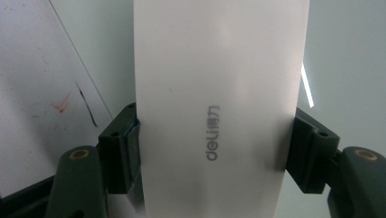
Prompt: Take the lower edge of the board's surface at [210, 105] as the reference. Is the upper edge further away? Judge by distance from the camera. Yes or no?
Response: no

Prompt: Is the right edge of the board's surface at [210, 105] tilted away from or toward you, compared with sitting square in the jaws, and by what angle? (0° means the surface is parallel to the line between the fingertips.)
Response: 2 degrees toward

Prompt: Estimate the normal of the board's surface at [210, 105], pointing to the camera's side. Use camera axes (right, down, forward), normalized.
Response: [-0.03, 0.22, -0.98]

